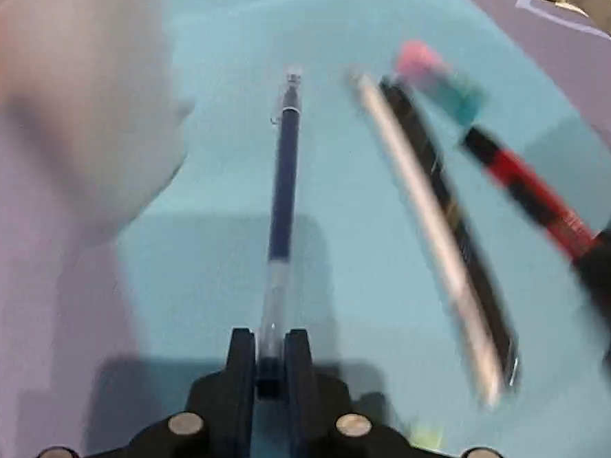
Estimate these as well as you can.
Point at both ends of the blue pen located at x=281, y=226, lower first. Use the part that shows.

x=267, y=381 and x=294, y=70

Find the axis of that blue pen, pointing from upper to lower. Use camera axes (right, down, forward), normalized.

[-0.04, 0.86, -0.51]

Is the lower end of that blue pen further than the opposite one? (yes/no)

no

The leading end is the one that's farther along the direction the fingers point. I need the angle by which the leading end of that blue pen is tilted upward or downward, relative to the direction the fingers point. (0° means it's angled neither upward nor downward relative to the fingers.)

45 deg upward

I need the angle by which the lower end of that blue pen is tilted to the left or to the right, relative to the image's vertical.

5 deg to the left

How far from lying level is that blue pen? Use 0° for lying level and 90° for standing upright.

1 deg

